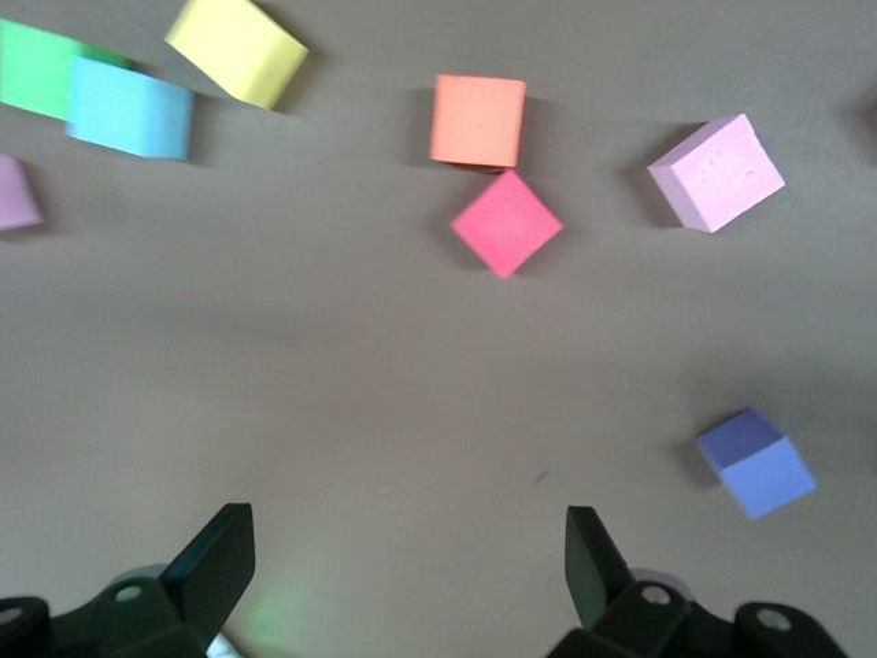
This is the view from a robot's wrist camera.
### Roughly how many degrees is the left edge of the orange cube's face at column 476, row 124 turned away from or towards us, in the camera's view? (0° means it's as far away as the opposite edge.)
away from us by 1°

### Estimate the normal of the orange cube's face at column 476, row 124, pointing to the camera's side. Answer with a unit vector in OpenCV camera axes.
[-0.09, 0.28, -0.96]

